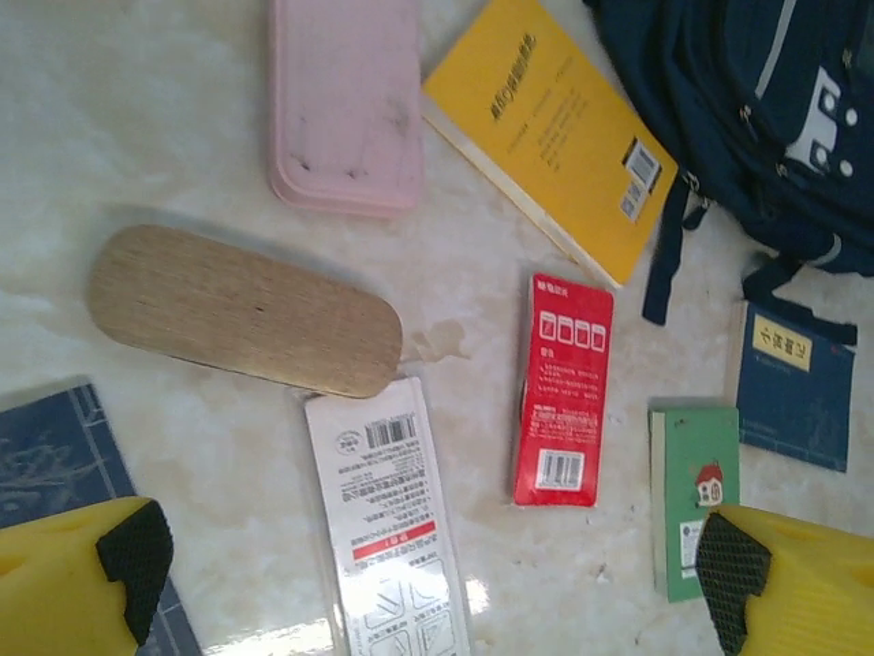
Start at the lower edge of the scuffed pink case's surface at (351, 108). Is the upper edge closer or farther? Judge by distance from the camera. farther
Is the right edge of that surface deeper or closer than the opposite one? deeper
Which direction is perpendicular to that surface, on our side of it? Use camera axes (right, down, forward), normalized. x=0.46, y=-0.11, z=-0.88
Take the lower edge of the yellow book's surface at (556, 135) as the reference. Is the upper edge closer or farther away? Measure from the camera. farther away
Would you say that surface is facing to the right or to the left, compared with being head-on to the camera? to the right
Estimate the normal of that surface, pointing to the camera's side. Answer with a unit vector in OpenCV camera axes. x=0.47, y=-0.13, z=-0.87
